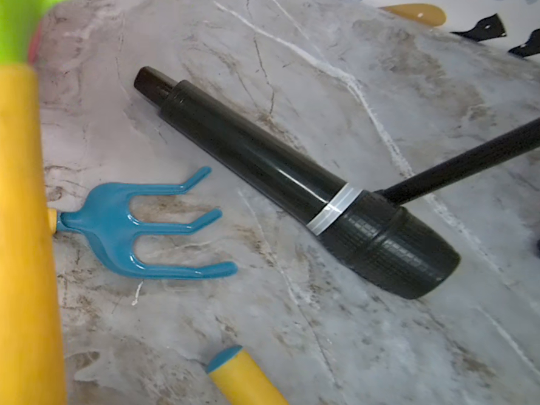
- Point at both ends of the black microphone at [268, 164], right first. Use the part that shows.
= [441, 282] and [137, 74]
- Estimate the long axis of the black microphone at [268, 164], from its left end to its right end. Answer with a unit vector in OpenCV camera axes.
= x=0.77, y=0.63, z=-0.12
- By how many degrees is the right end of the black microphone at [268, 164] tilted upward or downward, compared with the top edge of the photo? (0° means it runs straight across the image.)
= 34 deg downward.
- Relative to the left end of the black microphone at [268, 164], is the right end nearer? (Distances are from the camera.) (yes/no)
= Yes.
